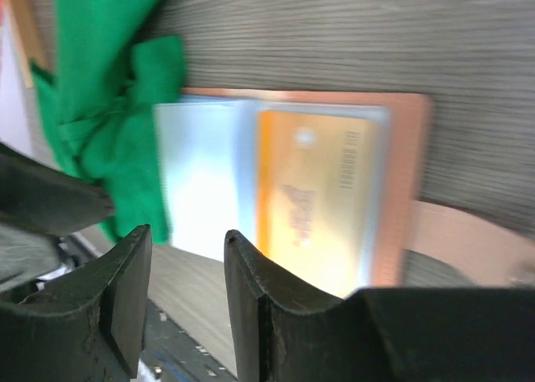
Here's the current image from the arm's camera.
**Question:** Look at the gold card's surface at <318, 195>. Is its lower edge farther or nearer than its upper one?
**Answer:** Farther.

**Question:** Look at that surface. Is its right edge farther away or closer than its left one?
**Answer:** Closer.

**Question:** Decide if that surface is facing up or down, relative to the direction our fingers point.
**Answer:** Up.

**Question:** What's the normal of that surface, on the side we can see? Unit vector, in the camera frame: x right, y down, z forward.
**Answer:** (-0.46, 0.31, -0.83)

